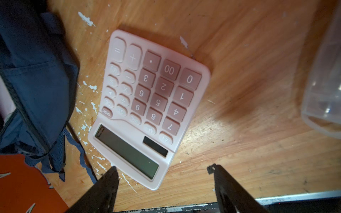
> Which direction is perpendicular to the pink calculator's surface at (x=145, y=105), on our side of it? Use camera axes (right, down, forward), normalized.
x=-0.31, y=0.22, z=-0.92
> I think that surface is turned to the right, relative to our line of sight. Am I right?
no
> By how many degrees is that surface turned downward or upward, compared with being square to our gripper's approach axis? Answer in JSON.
{"direction": "up", "degrees": 15}
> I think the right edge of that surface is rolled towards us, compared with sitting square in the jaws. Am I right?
yes
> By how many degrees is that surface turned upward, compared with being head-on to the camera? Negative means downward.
-14
